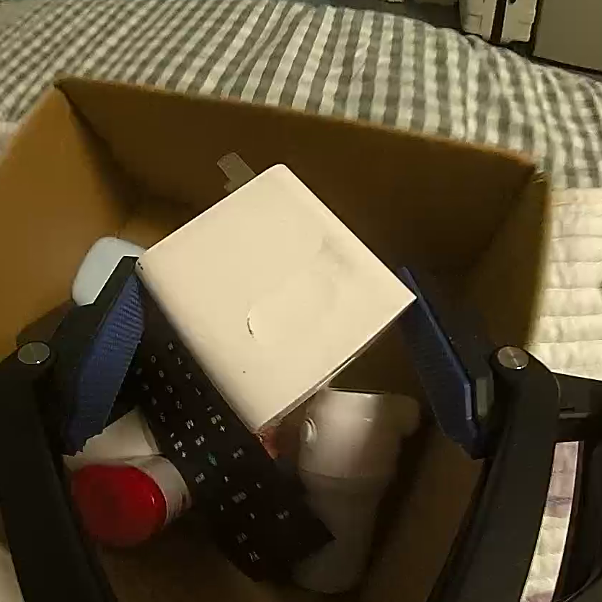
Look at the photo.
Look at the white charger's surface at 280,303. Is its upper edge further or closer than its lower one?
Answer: Further
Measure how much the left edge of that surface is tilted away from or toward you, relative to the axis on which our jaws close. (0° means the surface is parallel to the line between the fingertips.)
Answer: Away by 2 degrees
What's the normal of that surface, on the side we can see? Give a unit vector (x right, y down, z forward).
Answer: (0.02, -0.30, -0.95)
